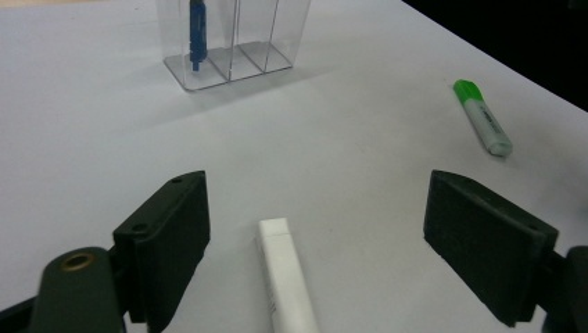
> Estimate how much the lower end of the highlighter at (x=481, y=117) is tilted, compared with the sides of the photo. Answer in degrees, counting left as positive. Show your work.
Ends: lower (x=503, y=157); upper (x=459, y=79)
Result: -30
